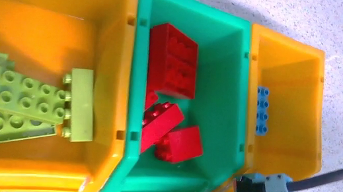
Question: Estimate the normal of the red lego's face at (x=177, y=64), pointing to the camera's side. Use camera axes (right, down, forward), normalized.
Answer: (0.80, 0.04, -0.60)

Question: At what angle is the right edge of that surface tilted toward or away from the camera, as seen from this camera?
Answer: 54° away from the camera

